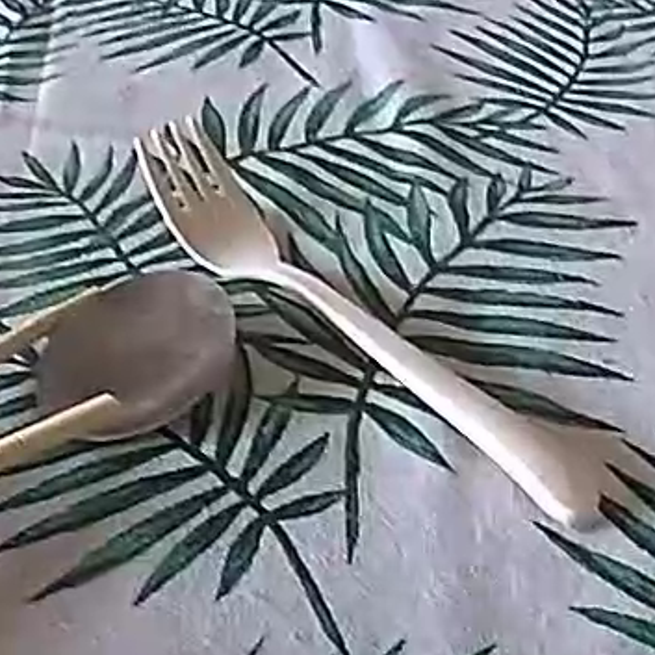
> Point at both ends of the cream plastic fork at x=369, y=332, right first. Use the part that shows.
x=601, y=518 and x=126, y=158
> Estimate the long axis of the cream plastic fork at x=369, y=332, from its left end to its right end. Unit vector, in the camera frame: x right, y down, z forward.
(0.66, 0.50, -0.57)
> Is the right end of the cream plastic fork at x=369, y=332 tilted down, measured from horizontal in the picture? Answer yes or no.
yes
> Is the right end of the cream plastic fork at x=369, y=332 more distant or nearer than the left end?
nearer
